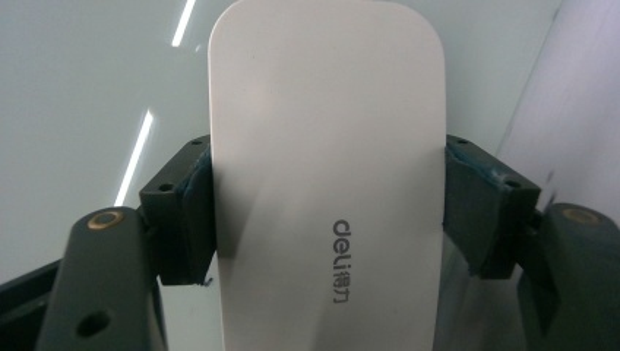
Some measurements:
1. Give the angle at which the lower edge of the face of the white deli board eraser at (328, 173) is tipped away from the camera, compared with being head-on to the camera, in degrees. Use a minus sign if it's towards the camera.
6
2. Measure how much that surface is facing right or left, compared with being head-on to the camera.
right by 8 degrees
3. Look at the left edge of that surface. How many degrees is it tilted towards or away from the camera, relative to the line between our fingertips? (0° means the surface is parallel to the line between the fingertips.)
towards by 5 degrees
